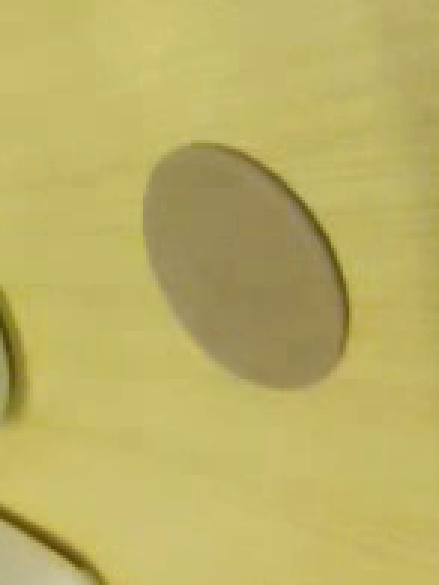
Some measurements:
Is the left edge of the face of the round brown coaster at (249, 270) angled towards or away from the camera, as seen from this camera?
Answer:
away from the camera
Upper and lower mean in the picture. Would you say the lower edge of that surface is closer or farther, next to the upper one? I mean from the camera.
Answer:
farther
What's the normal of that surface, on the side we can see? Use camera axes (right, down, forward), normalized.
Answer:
[-0.72, 0.41, -0.56]
